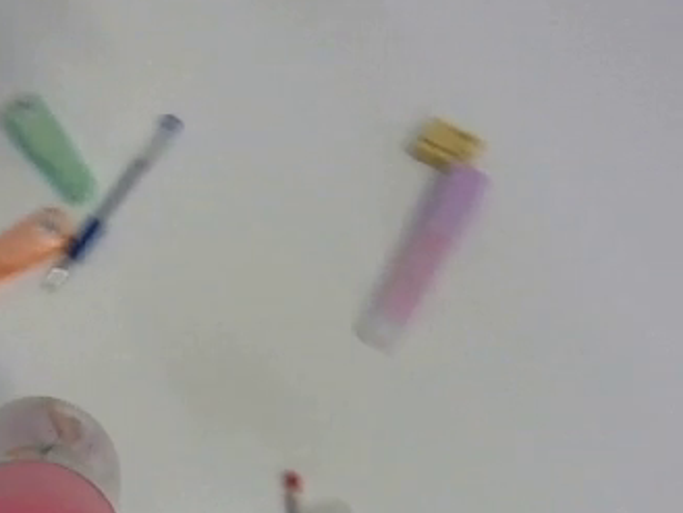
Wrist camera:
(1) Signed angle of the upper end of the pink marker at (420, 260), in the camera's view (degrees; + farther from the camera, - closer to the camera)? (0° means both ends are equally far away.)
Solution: 29
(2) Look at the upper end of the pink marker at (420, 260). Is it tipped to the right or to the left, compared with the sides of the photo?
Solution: Right.
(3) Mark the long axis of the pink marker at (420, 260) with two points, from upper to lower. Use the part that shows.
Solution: (472, 166) and (373, 345)
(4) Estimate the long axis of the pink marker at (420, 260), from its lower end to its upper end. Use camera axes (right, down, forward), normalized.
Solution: x=0.42, y=-0.79, z=0.45
